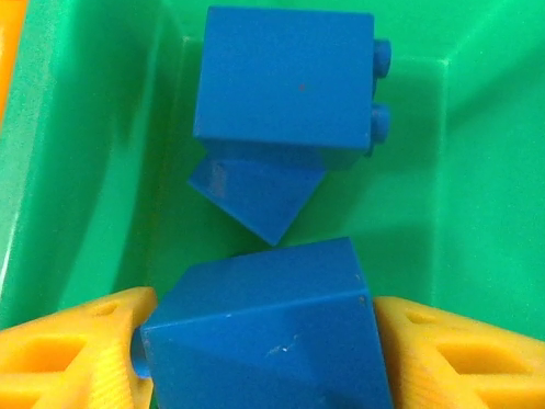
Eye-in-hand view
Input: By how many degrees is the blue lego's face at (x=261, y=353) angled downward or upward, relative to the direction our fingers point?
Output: Up by 21°
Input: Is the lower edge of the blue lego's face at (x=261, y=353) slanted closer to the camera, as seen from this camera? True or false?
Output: False
